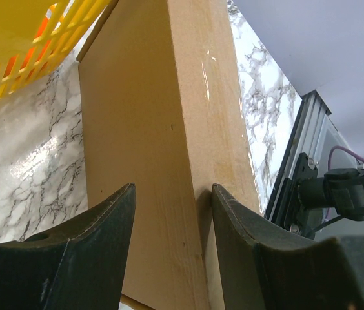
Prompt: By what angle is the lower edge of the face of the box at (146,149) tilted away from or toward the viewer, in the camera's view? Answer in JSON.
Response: {"direction": "toward", "degrees": 2}

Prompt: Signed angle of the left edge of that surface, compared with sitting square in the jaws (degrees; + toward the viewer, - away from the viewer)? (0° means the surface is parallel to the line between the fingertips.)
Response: -51

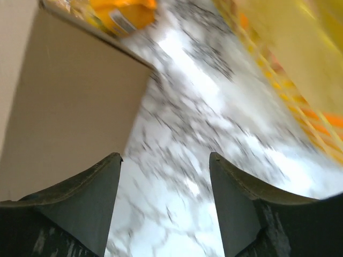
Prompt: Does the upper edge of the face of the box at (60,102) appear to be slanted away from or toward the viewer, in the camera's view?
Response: toward

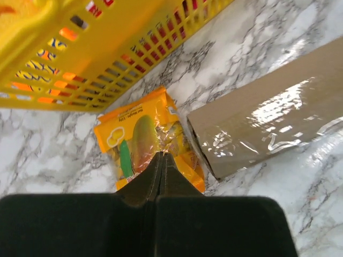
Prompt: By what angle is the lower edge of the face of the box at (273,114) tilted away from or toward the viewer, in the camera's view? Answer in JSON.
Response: {"direction": "toward", "degrees": 11}

